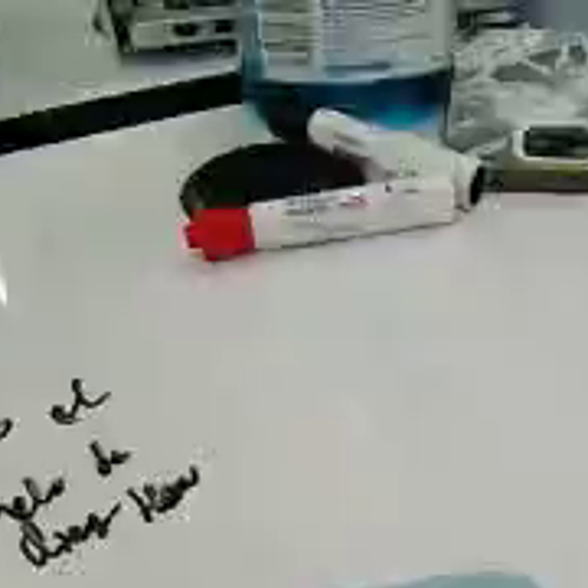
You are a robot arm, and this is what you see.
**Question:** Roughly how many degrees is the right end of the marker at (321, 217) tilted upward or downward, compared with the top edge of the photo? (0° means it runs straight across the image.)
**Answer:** 10 deg upward

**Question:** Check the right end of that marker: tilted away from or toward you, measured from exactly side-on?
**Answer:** away from me

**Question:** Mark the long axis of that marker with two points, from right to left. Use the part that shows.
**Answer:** (457, 195) and (187, 240)

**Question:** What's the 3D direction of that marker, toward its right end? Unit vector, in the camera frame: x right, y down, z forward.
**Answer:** (0.98, -0.17, 0.11)

